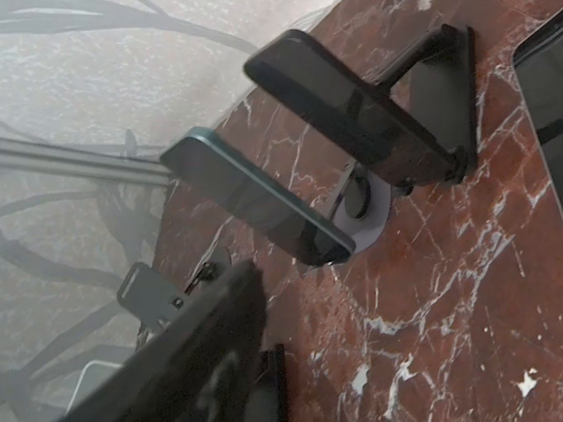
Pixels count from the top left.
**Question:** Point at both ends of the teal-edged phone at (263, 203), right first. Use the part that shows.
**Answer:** (346, 266) and (176, 138)

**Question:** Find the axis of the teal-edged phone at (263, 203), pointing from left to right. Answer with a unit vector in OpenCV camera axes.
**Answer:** x=0.76, y=0.57, z=0.31

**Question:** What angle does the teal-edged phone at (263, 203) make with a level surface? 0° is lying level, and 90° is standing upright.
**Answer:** 63 deg

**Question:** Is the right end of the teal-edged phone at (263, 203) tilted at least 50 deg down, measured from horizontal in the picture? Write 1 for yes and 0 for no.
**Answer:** 0

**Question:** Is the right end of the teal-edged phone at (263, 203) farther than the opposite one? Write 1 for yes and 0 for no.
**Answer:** 1

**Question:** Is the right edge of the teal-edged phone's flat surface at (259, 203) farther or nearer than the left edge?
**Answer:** nearer

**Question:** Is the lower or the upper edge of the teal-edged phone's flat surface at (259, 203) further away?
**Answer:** lower

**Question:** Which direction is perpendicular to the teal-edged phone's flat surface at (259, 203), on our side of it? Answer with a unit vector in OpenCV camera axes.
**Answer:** x=-0.45, y=0.81, z=-0.38

